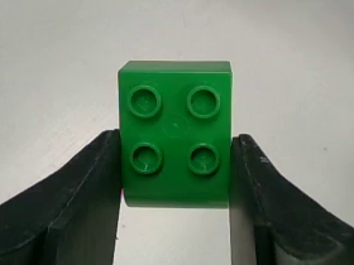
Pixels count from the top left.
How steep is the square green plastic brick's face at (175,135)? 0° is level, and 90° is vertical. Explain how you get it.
Normal (right, down, forward): (-0.11, 0.23, -0.97)
Up: (0.37, -0.34, -0.86)
Result: 44 degrees
